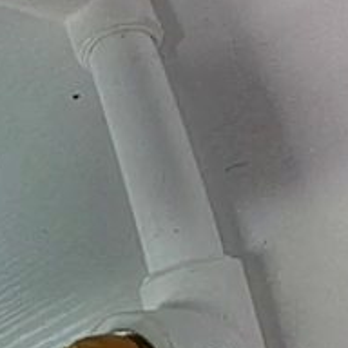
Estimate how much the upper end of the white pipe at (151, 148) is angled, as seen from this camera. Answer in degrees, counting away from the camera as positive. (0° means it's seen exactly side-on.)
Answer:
25
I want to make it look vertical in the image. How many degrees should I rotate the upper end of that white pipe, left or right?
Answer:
Turn it right by 17°.
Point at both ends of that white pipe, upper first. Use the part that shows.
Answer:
(114, 32) and (184, 264)
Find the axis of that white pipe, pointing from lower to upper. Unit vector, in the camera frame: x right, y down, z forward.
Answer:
(-0.26, -0.89, 0.36)
